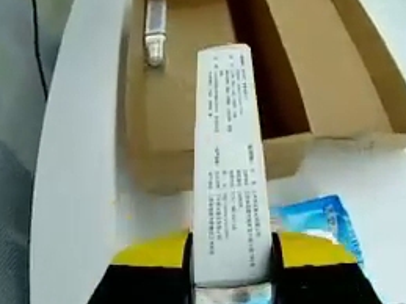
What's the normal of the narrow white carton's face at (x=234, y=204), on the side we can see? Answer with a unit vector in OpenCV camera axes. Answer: (-0.15, -0.47, -0.87)
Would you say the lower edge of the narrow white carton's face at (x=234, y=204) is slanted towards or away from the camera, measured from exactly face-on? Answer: towards the camera
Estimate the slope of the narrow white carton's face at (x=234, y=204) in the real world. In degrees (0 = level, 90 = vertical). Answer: 6°
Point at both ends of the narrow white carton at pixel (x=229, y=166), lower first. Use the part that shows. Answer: (x=234, y=286) and (x=225, y=44)
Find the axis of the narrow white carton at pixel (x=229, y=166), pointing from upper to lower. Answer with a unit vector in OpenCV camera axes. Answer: (-0.01, 0.89, -0.45)
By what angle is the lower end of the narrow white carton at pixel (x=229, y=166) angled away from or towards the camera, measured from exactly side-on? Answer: towards the camera by 28°
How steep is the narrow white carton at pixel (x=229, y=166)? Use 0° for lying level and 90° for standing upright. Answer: 1°
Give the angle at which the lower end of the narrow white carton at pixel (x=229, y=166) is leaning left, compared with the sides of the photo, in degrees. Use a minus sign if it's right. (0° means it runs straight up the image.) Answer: -2
